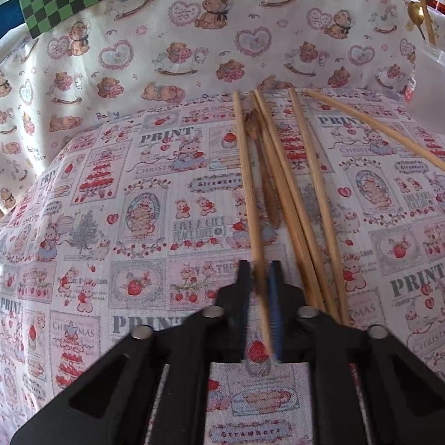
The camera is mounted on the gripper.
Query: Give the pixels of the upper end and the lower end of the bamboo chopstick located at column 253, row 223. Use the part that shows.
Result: column 236, row 91 and column 270, row 355
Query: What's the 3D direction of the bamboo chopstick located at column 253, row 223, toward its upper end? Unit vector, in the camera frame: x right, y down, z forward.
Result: [-0.05, -0.88, 0.46]
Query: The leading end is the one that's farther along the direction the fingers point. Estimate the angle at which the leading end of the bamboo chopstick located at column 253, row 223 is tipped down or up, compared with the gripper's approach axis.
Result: Up by 44 degrees.
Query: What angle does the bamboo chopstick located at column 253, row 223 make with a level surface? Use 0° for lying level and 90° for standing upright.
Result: 2 degrees.
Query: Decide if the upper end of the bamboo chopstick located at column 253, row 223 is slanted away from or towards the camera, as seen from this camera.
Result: Away.
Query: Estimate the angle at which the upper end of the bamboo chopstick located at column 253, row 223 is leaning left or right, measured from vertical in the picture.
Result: Left by 7 degrees.
